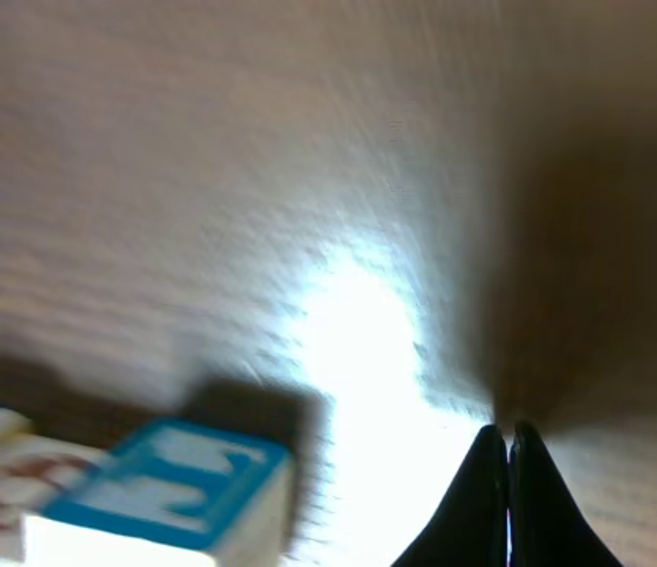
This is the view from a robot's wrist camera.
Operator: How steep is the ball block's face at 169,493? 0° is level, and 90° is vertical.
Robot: 87°
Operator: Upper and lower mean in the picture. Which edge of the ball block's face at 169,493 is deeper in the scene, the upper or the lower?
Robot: The upper edge
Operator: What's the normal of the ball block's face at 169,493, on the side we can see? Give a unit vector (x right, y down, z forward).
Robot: (0.16, -0.94, -0.30)
